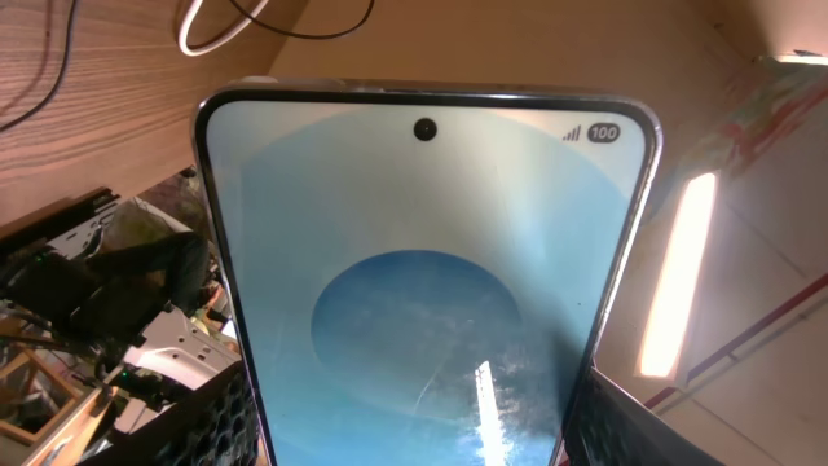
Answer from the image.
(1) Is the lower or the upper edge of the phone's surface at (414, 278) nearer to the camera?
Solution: the upper edge
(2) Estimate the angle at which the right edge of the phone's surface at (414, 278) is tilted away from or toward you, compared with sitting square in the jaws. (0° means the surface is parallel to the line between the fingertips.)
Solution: 1° toward me
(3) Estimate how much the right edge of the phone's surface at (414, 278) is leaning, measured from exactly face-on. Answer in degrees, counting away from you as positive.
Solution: -1
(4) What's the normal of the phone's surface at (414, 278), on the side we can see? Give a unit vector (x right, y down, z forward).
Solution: x=-0.02, y=0.42, z=-0.91
